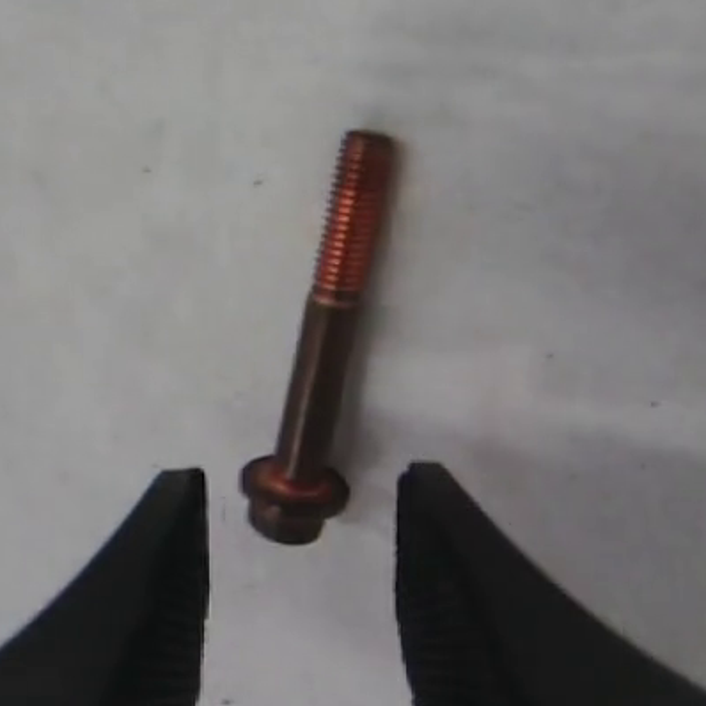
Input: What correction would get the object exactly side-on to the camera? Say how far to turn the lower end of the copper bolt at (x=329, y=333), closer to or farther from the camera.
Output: turn it closer to the camera by 22°
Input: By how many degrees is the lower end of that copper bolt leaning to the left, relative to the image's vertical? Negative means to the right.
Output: 12
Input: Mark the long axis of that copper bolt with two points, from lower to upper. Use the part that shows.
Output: (x=283, y=543) and (x=374, y=132)
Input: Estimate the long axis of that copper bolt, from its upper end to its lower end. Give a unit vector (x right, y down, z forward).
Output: [-0.21, 0.91, 0.37]
